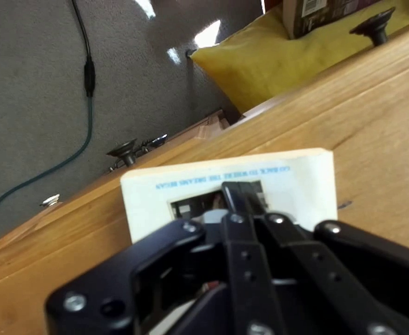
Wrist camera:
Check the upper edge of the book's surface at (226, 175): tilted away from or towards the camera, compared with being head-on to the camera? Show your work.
Normal (right, down, forward): x=-0.02, y=0.21, z=-0.98
Result: Towards

